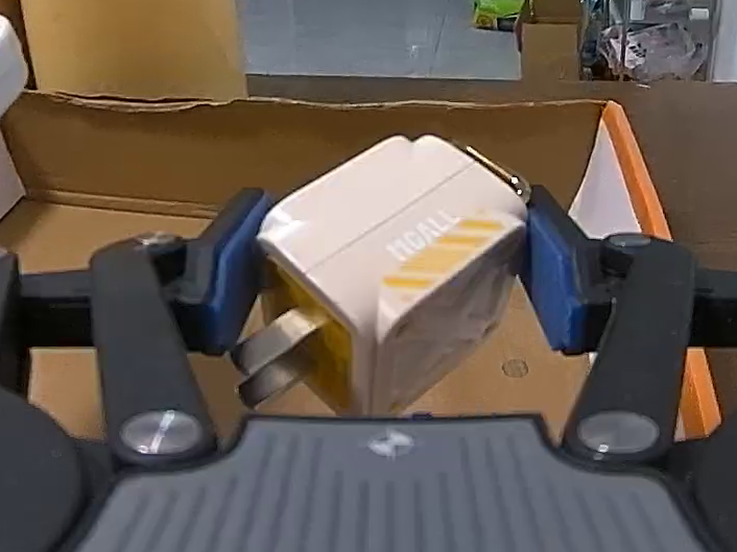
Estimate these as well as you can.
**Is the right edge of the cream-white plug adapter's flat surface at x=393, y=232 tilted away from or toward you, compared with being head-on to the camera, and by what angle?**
Away by 7°.

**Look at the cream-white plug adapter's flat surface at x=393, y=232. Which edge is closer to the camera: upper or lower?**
Lower.

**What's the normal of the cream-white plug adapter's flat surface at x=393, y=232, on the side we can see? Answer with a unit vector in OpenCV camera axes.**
[0.08, -0.59, -0.81]

